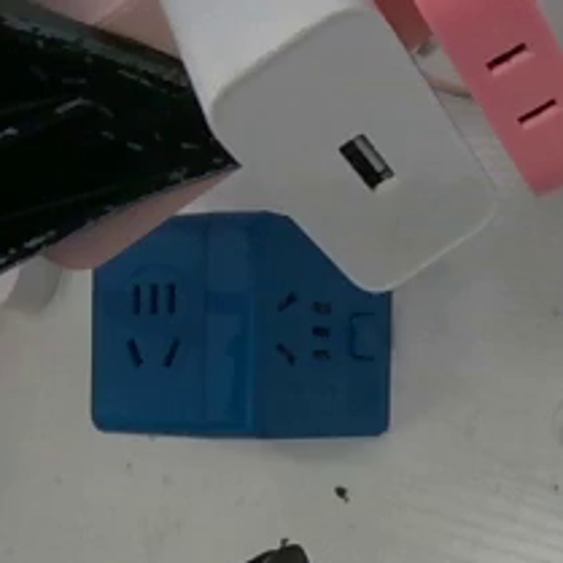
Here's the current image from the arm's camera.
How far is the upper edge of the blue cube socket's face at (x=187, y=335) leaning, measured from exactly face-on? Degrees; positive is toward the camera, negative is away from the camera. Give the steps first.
Normal (right, down, forward): x=-0.63, y=-0.12, z=-0.77
Result: -6
